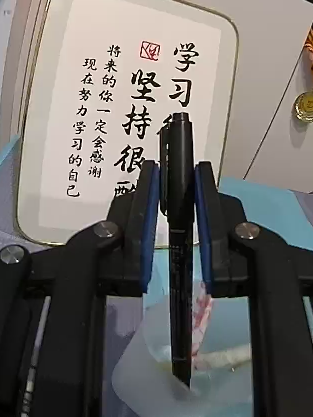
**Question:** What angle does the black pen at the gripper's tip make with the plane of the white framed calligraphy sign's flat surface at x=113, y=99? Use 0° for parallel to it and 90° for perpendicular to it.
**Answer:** 19 degrees

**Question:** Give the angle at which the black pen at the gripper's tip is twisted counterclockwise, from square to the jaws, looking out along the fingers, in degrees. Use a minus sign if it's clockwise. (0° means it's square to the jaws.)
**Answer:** 1

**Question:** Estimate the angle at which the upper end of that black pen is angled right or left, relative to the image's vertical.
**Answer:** left by 1 degree

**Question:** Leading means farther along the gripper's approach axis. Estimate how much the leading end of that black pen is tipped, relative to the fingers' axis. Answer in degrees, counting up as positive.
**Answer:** 53

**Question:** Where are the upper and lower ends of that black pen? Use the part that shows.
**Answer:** x=179, y=112 and x=182, y=386

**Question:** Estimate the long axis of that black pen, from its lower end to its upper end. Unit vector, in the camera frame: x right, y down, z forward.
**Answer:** (0.01, -1.00, 0.01)

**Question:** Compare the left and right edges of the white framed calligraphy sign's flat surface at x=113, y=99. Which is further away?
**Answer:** right

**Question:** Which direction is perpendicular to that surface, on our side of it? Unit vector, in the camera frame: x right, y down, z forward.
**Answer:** (0.37, 0.32, -0.87)

